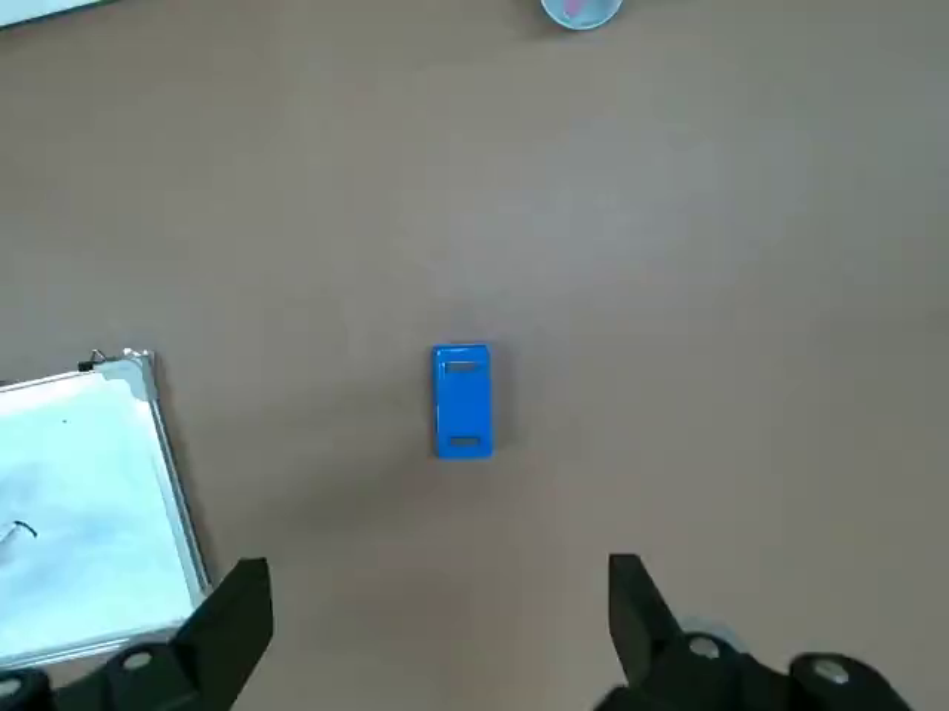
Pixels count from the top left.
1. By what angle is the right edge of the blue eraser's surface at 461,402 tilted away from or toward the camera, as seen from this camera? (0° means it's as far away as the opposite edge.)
Away from the camera by 1 degree.
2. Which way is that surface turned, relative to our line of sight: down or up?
Down.
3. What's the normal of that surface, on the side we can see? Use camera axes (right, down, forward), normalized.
[0.04, 0.11, -0.99]
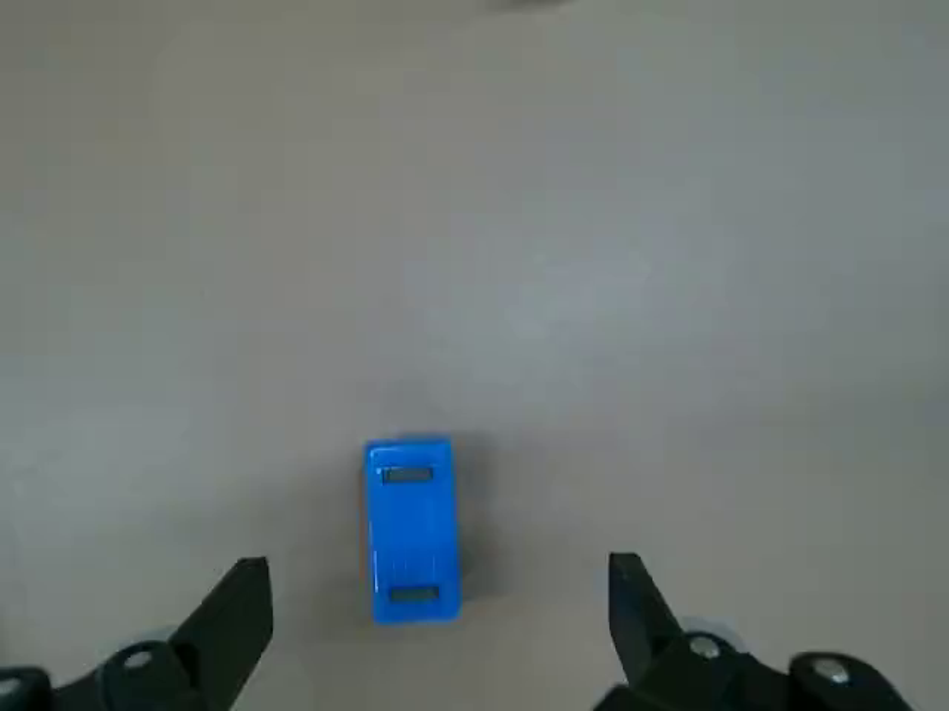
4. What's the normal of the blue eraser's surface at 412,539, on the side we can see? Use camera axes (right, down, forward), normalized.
[0.04, -0.03, -1.00]
